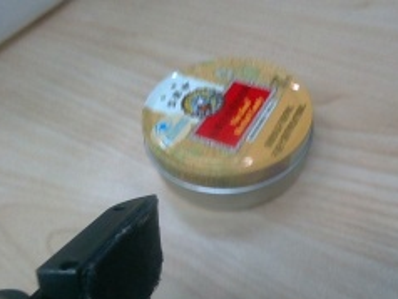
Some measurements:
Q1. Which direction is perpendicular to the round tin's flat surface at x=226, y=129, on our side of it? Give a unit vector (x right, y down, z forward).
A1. [-0.15, -0.67, -0.73]

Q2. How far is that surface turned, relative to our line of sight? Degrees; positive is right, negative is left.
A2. -7

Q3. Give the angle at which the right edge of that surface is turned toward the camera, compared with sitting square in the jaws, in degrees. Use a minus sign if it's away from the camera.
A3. 1

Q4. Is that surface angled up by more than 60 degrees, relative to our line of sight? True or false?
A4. false

